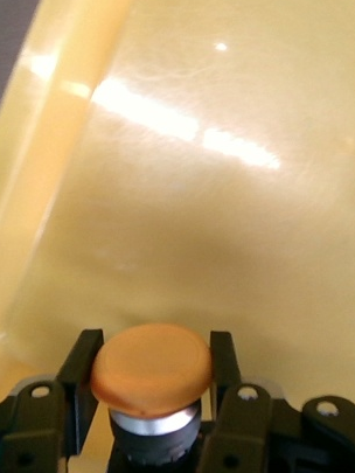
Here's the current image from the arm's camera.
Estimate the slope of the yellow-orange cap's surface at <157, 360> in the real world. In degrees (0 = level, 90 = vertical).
75 degrees

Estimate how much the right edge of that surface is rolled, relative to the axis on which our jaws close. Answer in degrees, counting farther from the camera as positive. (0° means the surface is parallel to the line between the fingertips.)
0

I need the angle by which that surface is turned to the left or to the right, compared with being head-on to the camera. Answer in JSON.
{"direction": "left", "degrees": 3}

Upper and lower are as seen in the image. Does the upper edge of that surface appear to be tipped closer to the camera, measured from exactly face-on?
nope

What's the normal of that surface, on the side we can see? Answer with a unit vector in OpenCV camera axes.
[-0.01, -0.91, -0.41]

